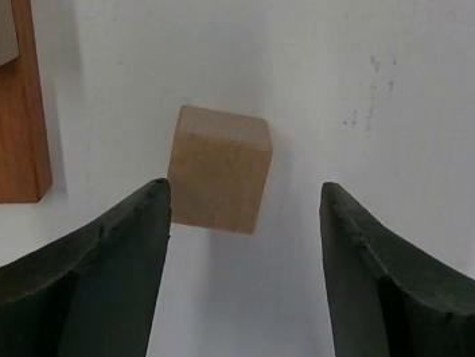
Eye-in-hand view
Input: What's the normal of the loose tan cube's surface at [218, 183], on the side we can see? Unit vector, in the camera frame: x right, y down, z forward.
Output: (0.02, 0.39, -0.92)
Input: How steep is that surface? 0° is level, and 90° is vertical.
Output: 1°.
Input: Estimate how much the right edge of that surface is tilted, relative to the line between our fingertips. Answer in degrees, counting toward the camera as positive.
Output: -4
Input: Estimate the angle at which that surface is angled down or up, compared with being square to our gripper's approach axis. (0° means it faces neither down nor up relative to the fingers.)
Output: 32° up.
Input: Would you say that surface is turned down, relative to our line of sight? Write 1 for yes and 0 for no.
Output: 1
